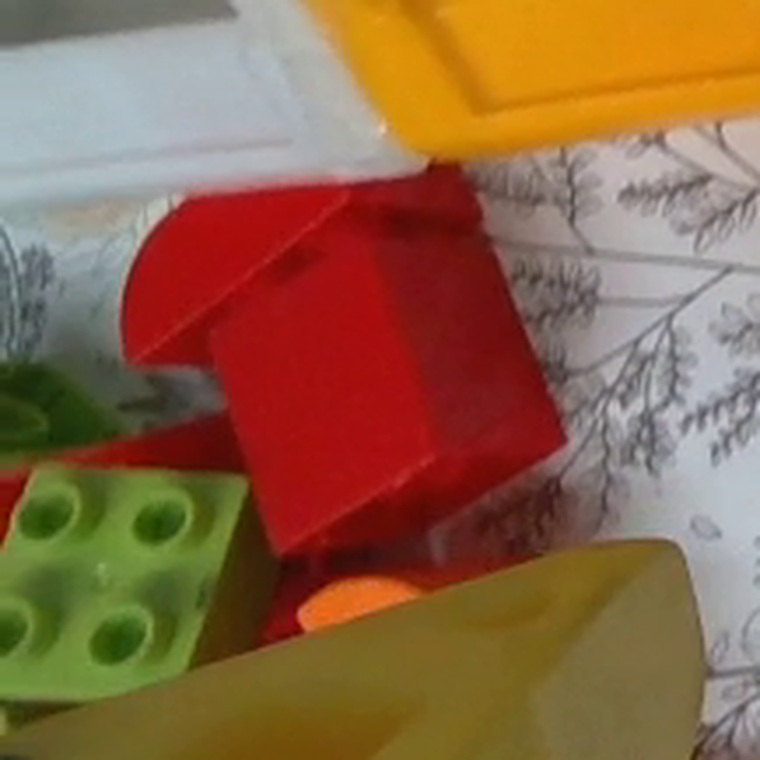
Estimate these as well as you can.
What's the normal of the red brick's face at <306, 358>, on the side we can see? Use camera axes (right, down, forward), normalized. x=-0.65, y=-0.04, z=-0.76
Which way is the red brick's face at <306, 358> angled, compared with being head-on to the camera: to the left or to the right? to the left
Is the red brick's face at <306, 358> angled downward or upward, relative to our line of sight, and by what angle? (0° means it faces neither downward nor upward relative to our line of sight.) upward by 4 degrees
